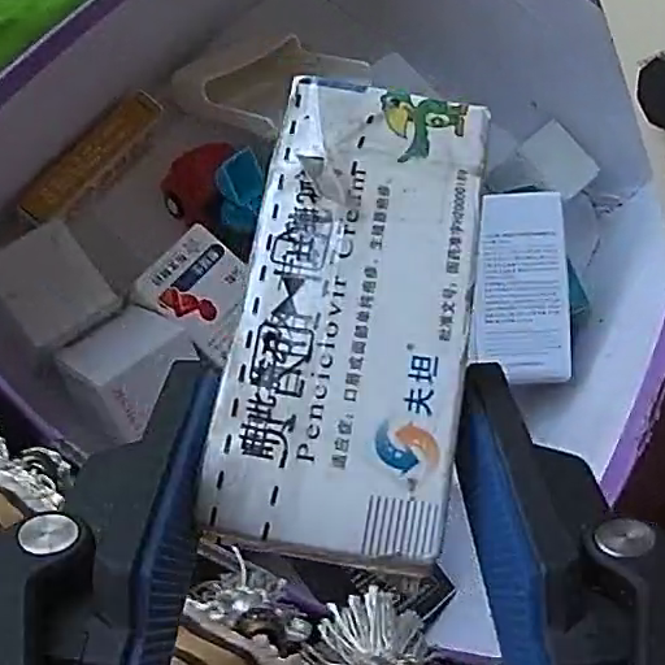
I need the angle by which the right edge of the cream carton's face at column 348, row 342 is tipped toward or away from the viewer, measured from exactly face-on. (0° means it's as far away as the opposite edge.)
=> 3 degrees away.
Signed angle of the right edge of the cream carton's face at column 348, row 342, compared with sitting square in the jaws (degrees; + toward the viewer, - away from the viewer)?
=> -1
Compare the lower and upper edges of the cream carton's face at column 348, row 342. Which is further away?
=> Upper.
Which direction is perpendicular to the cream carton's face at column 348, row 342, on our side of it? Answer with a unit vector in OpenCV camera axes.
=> [0.03, -0.28, -0.96]
